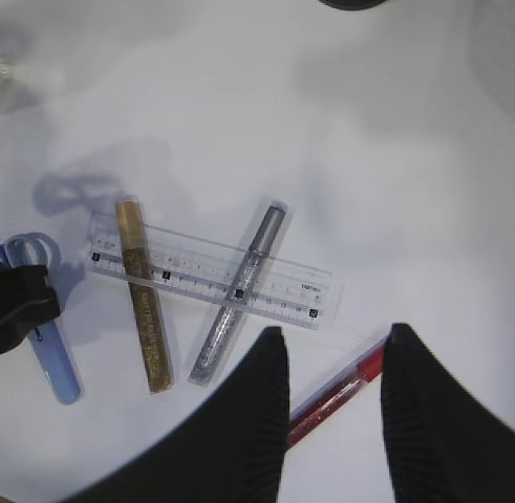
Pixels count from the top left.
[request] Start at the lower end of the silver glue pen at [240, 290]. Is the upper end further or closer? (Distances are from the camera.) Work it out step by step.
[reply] Ends: upper [280, 203]; lower [197, 384]
Axis, lower to upper (right, down, forward): x=0.40, y=-0.90, z=-0.20
Result: closer
